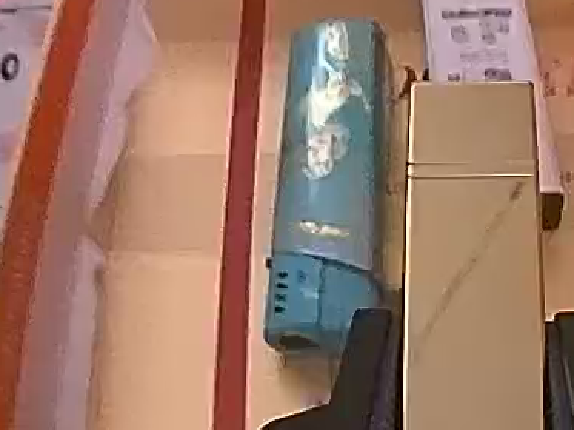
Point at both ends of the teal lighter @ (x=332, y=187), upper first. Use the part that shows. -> (x=347, y=16) and (x=320, y=357)
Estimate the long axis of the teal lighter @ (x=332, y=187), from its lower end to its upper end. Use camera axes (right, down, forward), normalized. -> [0.09, -0.82, 0.56]
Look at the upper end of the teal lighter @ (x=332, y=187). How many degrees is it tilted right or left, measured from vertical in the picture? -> Right by 4 degrees.
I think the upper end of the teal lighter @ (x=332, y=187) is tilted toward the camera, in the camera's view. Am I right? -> Nope.
